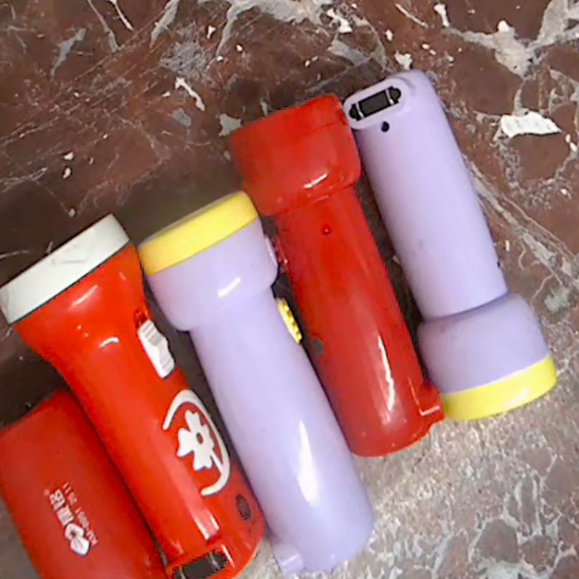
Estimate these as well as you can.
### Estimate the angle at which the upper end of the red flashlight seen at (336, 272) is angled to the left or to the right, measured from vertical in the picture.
17 degrees to the left

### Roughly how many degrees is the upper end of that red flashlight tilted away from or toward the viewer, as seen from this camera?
10 degrees toward the viewer

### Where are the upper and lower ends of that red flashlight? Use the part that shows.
(286, 109) and (390, 453)

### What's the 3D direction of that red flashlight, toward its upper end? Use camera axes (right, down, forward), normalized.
[-0.30, -0.94, -0.17]

